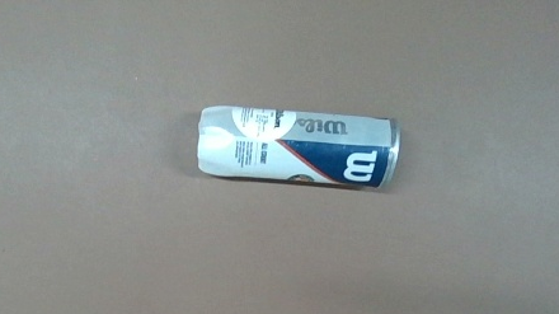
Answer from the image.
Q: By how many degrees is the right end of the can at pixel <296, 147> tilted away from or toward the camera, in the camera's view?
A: away from the camera by 6°
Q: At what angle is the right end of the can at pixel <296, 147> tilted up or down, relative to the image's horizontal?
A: down by 5°
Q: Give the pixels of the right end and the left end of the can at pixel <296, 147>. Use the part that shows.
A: <397, 157> and <198, 139>
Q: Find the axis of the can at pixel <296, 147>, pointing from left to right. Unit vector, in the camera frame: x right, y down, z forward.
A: x=0.99, y=0.10, z=0.07
